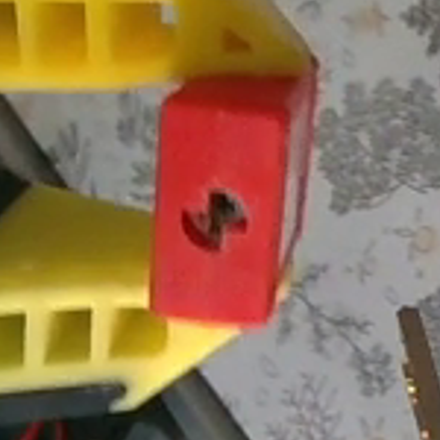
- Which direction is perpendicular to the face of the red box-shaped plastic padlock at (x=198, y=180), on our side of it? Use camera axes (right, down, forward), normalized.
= [-0.19, 0.34, -0.92]
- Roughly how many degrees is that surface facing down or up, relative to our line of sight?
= 18° down
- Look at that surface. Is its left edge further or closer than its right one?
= Further
